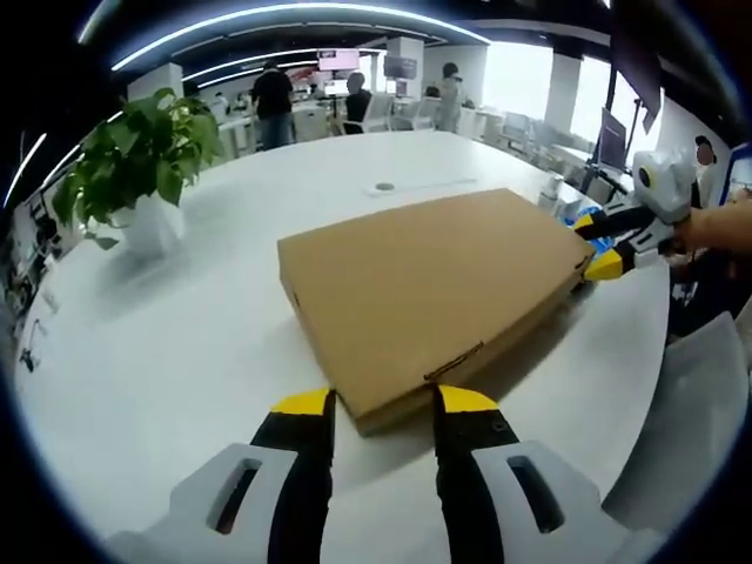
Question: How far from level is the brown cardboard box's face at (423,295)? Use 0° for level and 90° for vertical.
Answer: 2 degrees

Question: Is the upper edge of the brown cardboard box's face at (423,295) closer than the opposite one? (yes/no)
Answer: no

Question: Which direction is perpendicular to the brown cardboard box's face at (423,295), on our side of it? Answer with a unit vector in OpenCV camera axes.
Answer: (0.01, -0.69, -0.72)

